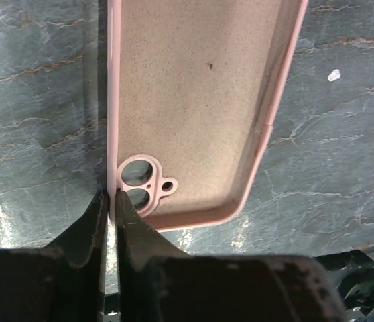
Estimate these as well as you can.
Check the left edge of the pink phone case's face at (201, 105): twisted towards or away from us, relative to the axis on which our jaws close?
towards

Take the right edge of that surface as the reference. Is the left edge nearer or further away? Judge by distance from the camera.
nearer

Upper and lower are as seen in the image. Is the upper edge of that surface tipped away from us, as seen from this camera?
no

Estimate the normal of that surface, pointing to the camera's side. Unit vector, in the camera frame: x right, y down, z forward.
[0.41, 0.50, -0.76]

